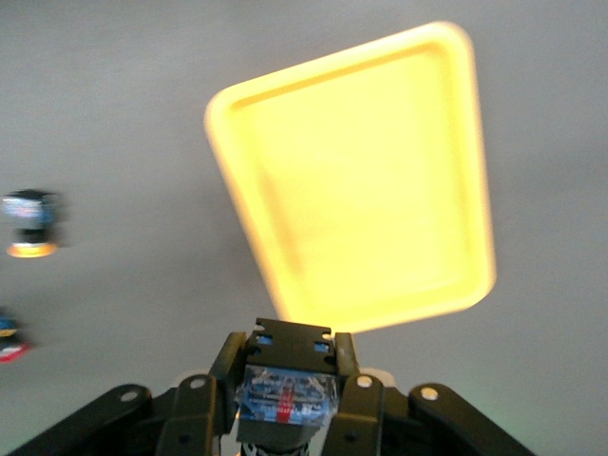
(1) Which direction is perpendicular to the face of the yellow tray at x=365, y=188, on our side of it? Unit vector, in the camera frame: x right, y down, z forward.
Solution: [-0.02, 0.42, -0.91]
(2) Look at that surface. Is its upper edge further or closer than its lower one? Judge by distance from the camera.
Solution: closer
